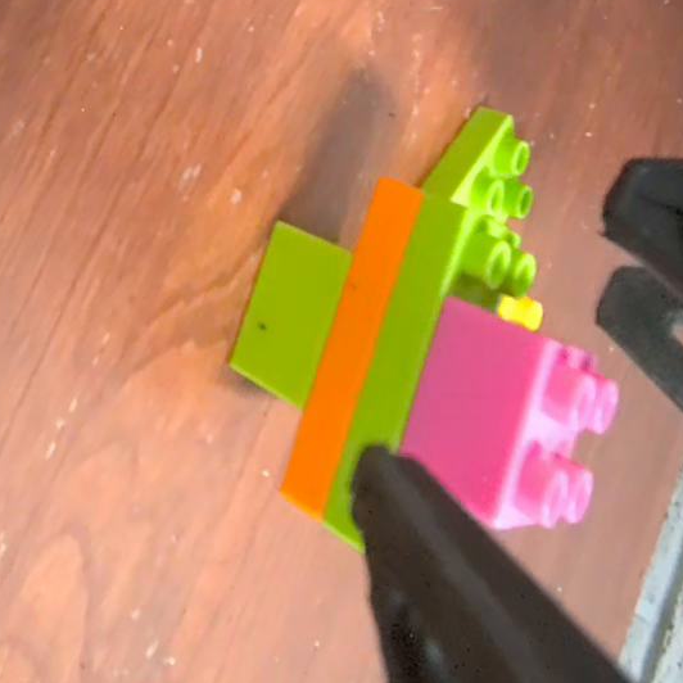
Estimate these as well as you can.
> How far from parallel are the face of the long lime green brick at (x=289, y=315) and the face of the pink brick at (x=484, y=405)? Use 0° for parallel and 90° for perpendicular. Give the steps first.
Normal (right, down, forward): x=-0.38, y=0.02, z=-0.92
Other normal: x=-0.41, y=-0.02, z=-0.91
Result: 3 degrees.
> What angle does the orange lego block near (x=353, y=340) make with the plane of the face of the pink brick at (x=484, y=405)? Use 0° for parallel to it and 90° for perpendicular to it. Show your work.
Ends: lower (x=299, y=509); upper (x=402, y=182)
Axis, upper to lower (right, down, forward): x=-0.36, y=0.92, z=0.15
Other normal: x=-0.41, y=-0.02, z=-0.91
Result: 0 degrees.
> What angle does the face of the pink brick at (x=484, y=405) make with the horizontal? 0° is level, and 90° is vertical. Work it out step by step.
Normal (right, down, forward): x=-0.41, y=-0.02, z=-0.91
Up: x=0.83, y=0.37, z=-0.43
Result: 88 degrees.
